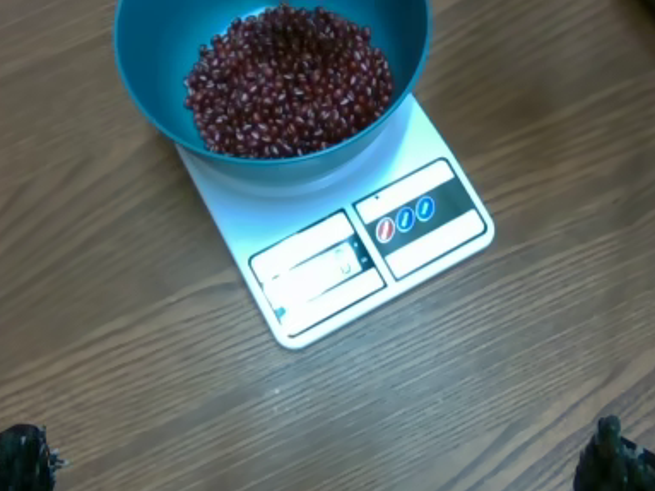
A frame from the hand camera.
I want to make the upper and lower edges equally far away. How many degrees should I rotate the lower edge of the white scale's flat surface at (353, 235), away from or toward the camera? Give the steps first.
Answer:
Normal (right, down, forward): [0.03, -0.20, -0.98]
Result: Turn it away from the camera by 13 degrees
